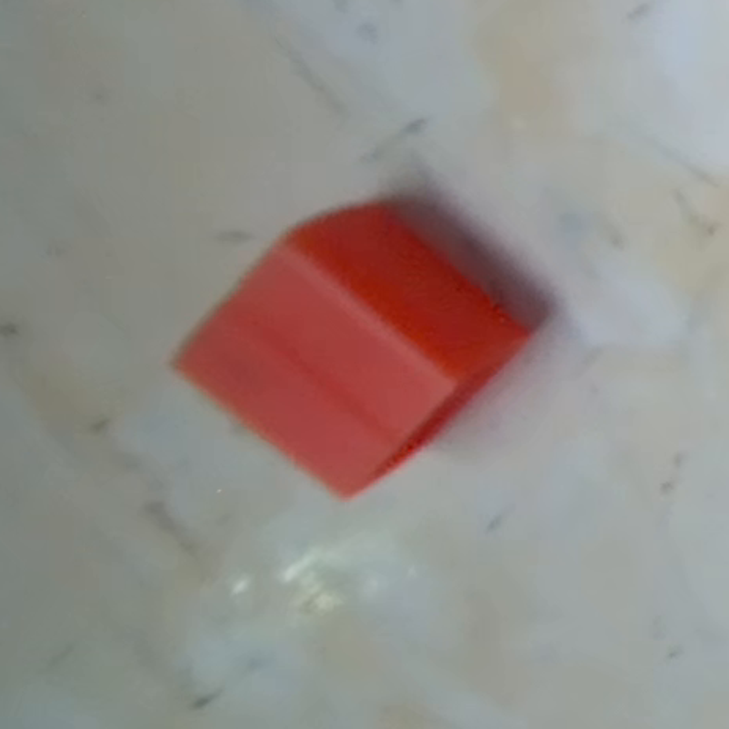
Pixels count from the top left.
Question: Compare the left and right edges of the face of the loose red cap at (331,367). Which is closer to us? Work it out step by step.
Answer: Normal (right, down, forward): (-0.63, 0.37, -0.68)
Result: Right

